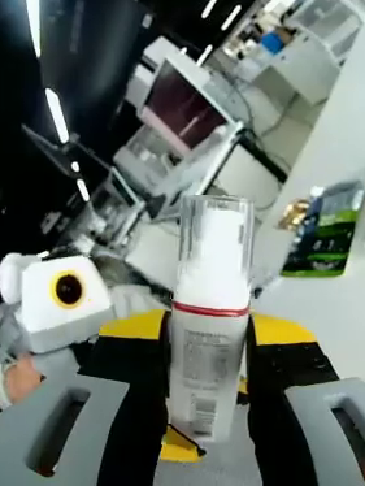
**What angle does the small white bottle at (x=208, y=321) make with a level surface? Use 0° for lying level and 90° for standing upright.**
33°.

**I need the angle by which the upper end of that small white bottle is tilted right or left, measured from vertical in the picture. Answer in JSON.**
{"direction": "right", "degrees": 5}

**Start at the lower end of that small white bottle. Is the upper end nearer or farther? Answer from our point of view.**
Nearer.

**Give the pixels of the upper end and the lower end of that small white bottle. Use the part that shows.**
(x=218, y=197) and (x=197, y=442)

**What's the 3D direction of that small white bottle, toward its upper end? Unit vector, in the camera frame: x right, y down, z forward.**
x=0.07, y=-0.99, z=-0.14

